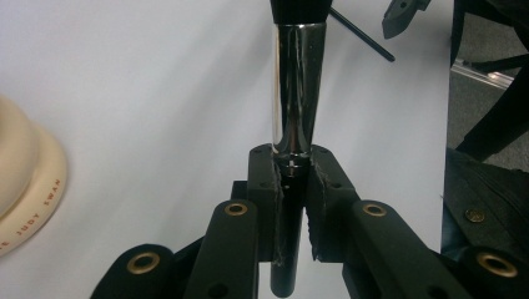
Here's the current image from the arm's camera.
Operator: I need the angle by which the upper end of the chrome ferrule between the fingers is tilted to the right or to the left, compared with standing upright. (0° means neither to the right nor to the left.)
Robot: left by 17 degrees
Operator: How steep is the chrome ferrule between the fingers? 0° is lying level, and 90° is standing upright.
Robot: 55 degrees
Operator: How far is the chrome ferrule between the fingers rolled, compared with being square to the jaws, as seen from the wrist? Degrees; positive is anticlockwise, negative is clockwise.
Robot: -1
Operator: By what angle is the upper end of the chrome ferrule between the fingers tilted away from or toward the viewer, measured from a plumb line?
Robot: away by 33 degrees
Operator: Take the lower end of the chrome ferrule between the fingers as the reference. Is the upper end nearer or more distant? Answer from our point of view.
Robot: nearer
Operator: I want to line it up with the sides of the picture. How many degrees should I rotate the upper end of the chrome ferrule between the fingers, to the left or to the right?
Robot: turn it left by 4 degrees
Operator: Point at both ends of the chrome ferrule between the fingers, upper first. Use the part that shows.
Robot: [300, 22] and [289, 176]
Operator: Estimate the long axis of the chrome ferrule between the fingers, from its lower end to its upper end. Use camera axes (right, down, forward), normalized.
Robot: (0.02, -0.88, -0.47)
